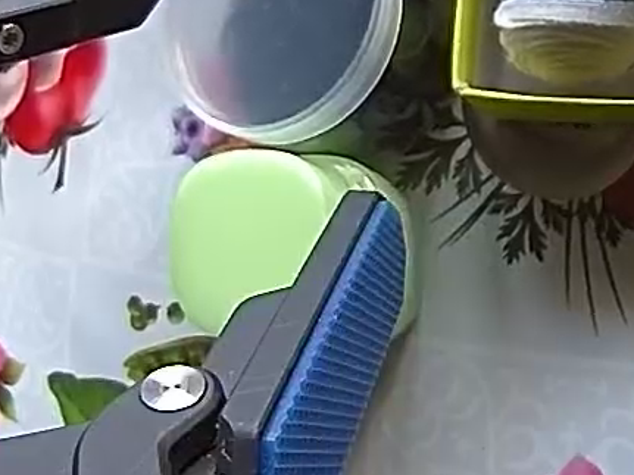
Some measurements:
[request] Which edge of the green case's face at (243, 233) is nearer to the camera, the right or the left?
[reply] right
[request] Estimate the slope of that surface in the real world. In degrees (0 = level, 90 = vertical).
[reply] 1 degree
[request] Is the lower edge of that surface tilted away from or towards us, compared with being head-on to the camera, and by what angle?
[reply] 8 degrees towards
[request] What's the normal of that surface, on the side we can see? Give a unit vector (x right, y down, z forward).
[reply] [-0.48, -0.11, -0.87]
